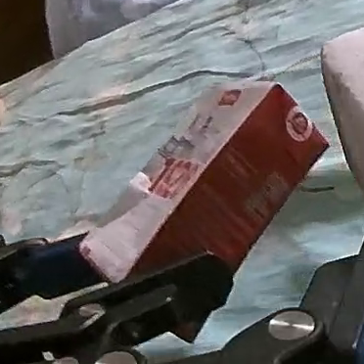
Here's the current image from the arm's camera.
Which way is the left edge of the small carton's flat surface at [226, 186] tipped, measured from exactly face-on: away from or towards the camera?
Towards

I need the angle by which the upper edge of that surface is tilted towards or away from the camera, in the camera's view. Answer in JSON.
{"direction": "towards", "degrees": 4}

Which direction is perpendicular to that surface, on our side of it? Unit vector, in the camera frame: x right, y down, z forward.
[0.24, 0.07, -0.97]

